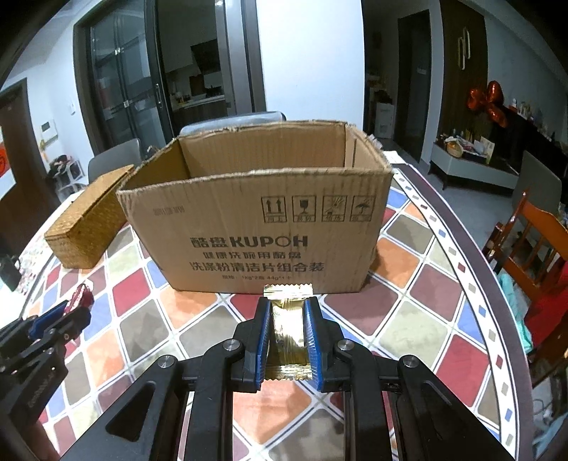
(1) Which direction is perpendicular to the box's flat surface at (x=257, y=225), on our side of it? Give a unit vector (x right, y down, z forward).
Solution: [-0.05, 0.67, -0.74]
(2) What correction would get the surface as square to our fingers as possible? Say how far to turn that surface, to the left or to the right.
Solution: Turn it to the right by 3 degrees
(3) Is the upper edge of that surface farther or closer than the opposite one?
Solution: Closer
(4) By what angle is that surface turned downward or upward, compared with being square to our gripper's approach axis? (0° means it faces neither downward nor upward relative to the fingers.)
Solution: Downward by 31 degrees
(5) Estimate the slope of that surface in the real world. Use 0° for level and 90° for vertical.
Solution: 88 degrees
